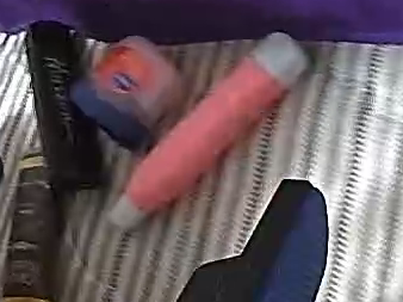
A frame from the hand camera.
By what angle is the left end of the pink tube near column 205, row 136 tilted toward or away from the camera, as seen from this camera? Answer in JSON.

{"direction": "away", "degrees": 6}

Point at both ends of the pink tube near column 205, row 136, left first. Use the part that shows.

column 114, row 227 and column 298, row 46

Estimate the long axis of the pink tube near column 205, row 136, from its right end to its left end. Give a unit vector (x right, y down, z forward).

[-0.72, 0.69, 0.12]

